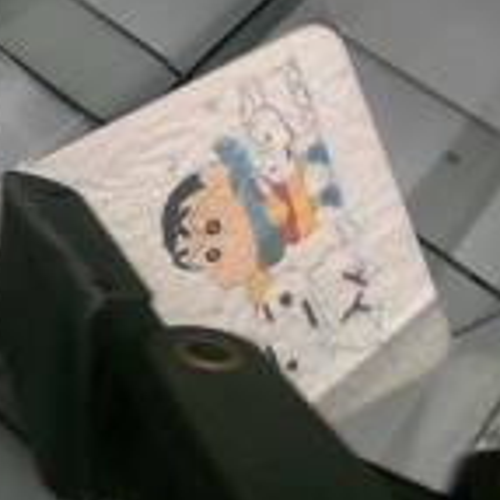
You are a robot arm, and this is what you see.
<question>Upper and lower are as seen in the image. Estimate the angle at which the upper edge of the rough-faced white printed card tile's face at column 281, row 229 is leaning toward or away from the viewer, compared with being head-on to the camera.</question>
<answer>3 degrees toward the viewer.</answer>
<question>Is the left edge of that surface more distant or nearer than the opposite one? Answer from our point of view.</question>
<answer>Nearer.</answer>
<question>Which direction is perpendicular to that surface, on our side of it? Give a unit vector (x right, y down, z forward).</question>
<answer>x=0.54, y=0.07, z=-0.84</answer>
